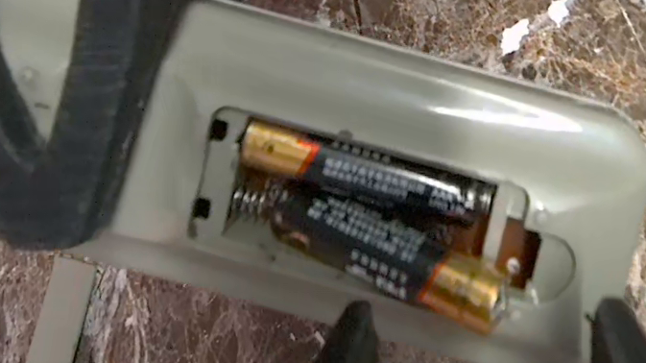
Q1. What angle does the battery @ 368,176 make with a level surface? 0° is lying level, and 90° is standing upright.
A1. 17 deg

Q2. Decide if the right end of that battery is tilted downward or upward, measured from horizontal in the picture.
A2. downward

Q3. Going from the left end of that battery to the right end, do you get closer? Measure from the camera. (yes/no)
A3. yes

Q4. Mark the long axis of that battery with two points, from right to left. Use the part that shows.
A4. 491,212 and 241,139

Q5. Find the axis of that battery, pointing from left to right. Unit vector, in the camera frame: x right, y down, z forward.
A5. (0.94, 0.28, -0.20)

